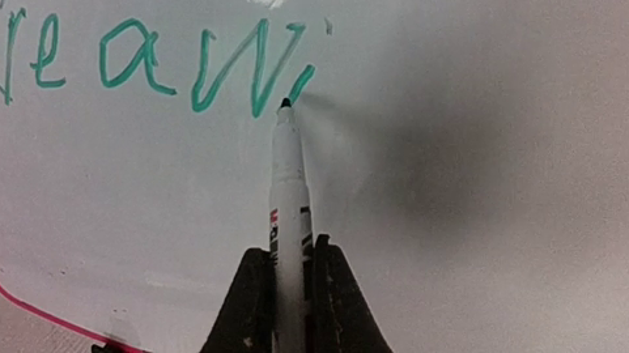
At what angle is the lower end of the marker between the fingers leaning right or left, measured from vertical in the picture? Right by 2°
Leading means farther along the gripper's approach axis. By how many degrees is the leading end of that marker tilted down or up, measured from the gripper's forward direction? Down by 8°
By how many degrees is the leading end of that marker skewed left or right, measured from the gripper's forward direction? Left by 1°
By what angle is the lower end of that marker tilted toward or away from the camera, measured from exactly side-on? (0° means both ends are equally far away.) Toward by 53°
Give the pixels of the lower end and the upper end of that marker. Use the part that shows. (x=294, y=352) and (x=287, y=98)
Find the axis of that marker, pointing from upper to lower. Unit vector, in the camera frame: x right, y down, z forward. [0.06, 0.58, -0.81]
